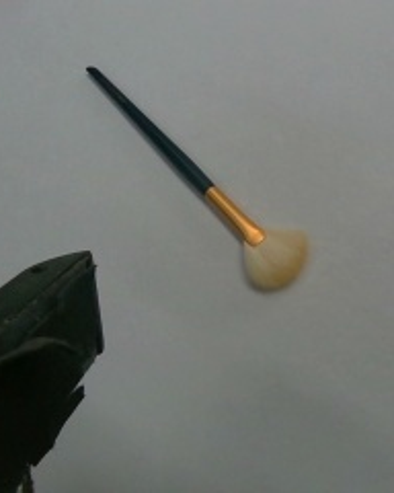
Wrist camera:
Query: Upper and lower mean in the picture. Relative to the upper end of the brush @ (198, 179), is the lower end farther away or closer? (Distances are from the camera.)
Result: closer
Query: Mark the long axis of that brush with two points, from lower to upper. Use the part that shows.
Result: (293, 279) and (89, 66)
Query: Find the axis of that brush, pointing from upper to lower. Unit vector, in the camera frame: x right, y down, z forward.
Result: (0.60, 0.68, -0.43)
